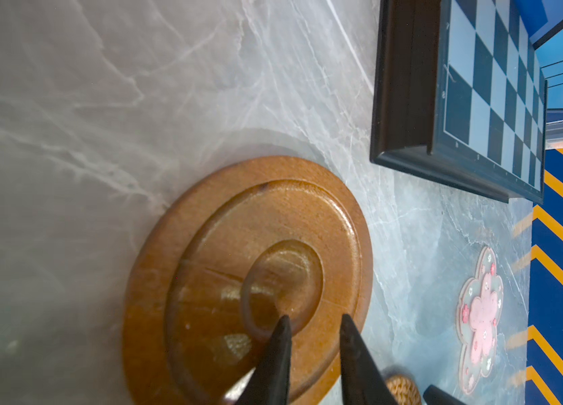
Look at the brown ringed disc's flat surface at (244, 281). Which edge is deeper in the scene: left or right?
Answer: The right edge
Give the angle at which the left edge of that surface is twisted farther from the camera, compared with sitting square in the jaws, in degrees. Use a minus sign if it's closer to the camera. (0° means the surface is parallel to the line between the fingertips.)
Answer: -37
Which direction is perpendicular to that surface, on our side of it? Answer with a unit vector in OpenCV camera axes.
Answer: [0.48, 0.05, -0.88]
